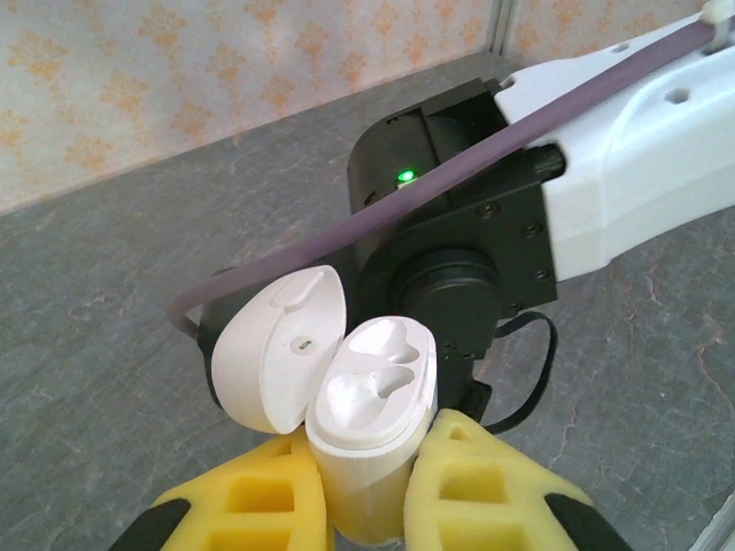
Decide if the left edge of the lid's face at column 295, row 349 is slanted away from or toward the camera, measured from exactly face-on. Toward
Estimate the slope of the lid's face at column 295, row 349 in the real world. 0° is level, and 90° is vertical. 72 degrees
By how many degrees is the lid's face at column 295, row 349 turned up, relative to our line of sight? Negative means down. 3
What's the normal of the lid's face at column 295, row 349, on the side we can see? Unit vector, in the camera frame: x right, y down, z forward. [0.93, -0.09, -0.34]
